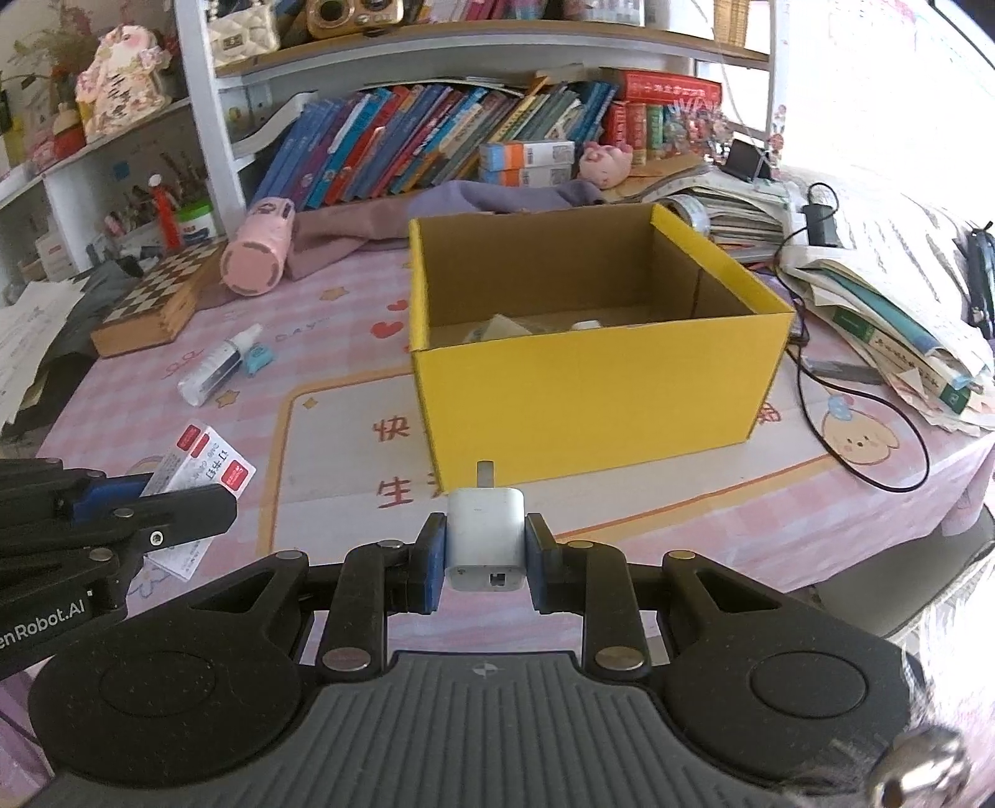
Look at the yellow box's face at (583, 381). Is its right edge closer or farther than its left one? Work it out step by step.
Normal (right, down, forward): [0.17, 0.66, -0.73]
Result: farther
